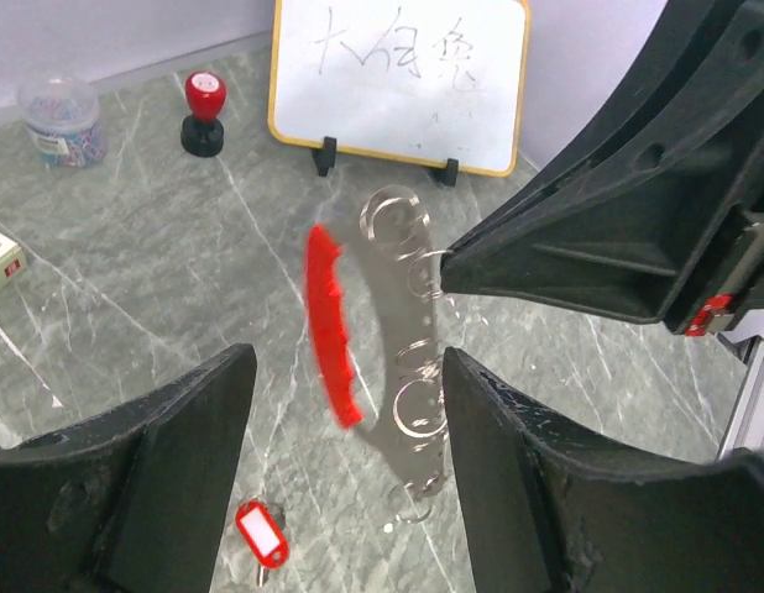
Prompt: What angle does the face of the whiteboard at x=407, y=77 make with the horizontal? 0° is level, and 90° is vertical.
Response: 34 degrees

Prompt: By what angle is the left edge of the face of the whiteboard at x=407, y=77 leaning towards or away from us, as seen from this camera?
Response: towards us by 26 degrees

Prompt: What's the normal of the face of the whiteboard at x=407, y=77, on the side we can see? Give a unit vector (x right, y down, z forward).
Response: [0.37, 0.10, -0.92]

